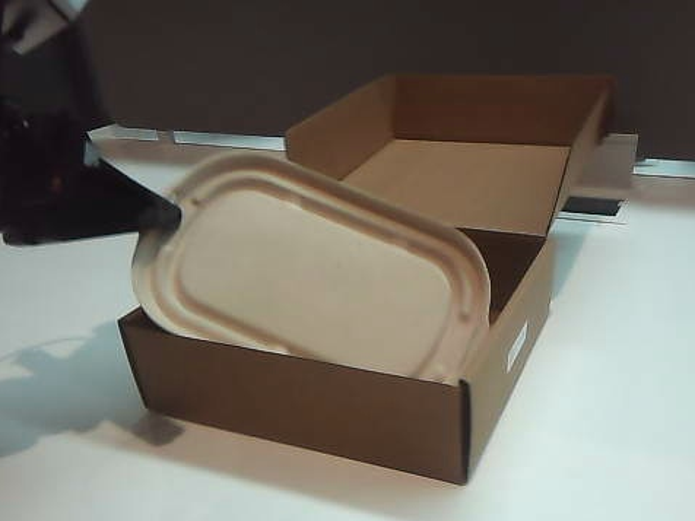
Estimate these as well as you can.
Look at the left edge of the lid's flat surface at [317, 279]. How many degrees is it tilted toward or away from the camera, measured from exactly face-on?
Toward by 3°
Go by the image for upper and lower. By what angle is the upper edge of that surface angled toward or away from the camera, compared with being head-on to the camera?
Away by 25°
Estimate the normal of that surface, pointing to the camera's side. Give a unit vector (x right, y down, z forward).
x=0.09, y=-0.44, z=-0.89
